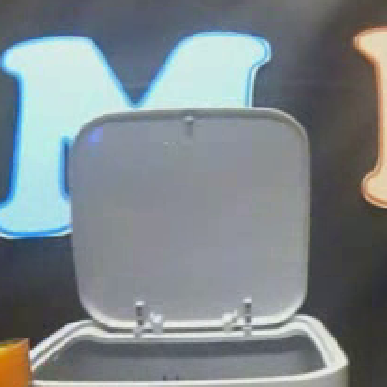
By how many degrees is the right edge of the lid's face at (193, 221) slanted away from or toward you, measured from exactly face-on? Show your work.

Normal (right, down, forward): (0.01, 0.07, -1.00)
Result: away by 1 degree

